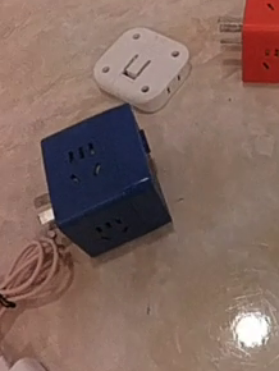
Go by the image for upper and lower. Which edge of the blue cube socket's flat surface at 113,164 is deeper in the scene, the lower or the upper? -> Upper.
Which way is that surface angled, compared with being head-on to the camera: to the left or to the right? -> Left.
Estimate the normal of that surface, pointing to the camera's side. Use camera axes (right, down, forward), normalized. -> (-0.25, -0.40, -0.88)
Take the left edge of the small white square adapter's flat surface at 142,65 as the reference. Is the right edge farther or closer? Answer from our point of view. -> Closer.
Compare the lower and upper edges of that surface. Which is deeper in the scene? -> Upper.
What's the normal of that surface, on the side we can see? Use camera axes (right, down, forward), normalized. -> (-0.26, -0.40, -0.88)
